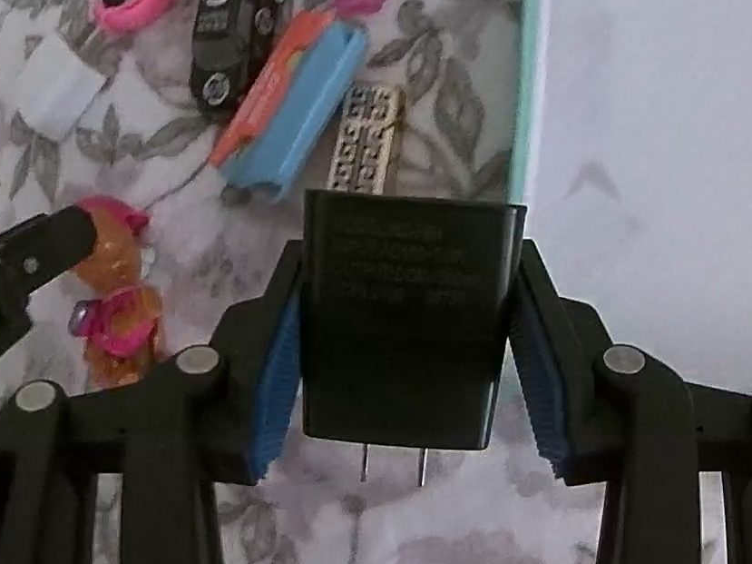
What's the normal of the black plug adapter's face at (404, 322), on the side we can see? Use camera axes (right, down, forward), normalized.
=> (-0.11, 0.26, -0.96)
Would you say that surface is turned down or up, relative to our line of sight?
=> Down.
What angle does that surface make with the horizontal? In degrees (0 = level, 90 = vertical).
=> 20°.
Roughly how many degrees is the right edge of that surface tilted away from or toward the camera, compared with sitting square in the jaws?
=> Toward the camera by 4°.
